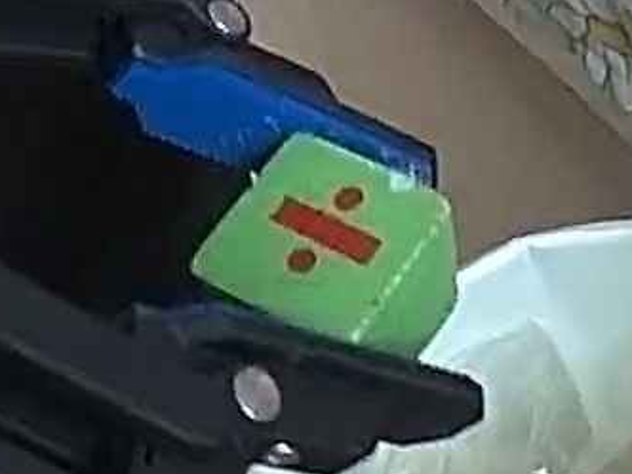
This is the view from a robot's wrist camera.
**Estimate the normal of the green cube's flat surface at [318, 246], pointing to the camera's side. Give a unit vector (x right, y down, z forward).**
[-0.14, -0.51, -0.85]

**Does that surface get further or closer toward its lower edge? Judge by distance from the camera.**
closer

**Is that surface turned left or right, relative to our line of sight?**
left

